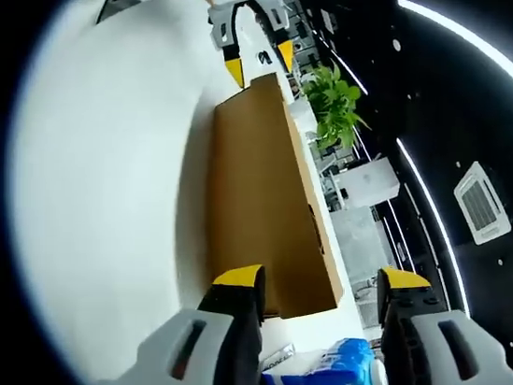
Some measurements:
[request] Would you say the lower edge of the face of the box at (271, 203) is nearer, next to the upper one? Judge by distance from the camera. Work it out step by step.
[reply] Normal (right, down, forward): x=-0.56, y=-0.35, z=-0.75
Result: Yes.
